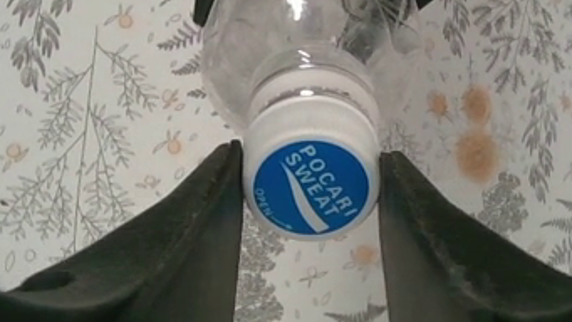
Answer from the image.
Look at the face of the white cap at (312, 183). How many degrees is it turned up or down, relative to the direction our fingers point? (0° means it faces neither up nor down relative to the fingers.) 25 degrees up.
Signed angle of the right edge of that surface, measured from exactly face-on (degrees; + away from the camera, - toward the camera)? 2
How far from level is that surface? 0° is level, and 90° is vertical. 41 degrees.
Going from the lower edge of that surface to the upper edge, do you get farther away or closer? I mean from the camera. Closer.
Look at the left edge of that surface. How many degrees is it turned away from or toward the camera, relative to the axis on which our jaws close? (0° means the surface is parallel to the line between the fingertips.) 3 degrees toward the camera.
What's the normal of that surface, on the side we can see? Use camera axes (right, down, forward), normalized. x=0.00, y=0.52, z=-0.85
